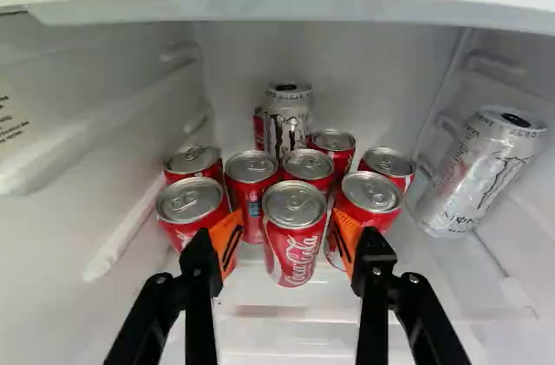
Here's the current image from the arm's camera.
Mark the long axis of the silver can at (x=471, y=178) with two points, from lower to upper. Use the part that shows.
(x=433, y=235) and (x=515, y=109)

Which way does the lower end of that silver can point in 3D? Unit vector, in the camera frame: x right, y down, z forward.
[0.02, 0.79, 0.61]

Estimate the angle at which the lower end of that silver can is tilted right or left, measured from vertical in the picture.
33 degrees left.

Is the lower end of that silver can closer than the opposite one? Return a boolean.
False

